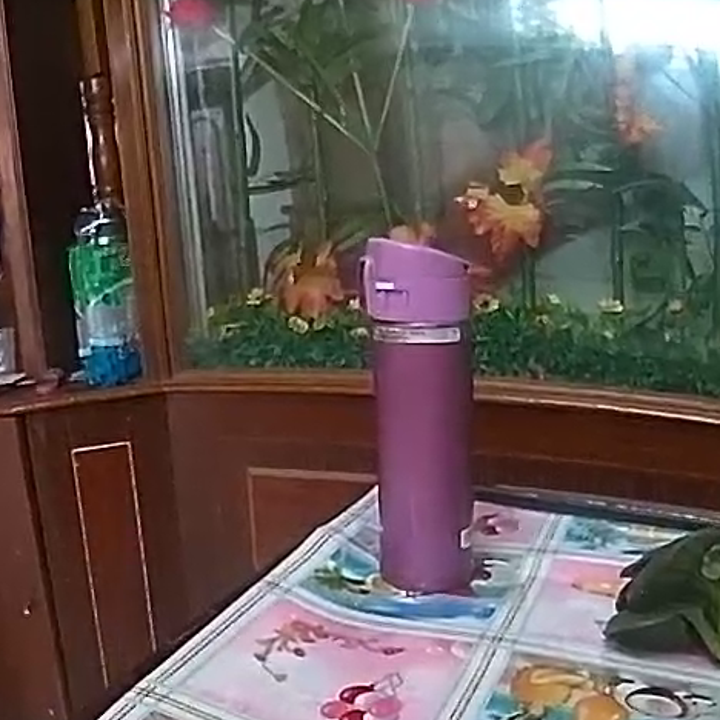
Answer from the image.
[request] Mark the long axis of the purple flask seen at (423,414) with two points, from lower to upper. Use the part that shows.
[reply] (427,593) and (413,237)
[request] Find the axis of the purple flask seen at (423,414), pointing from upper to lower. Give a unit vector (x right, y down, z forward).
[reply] x=0.05, y=0.99, z=0.16
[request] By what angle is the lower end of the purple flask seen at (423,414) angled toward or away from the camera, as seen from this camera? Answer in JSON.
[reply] {"direction": "away", "degrees": 13}
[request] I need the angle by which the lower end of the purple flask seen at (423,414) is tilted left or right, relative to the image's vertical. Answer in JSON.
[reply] {"direction": "right", "degrees": 2}
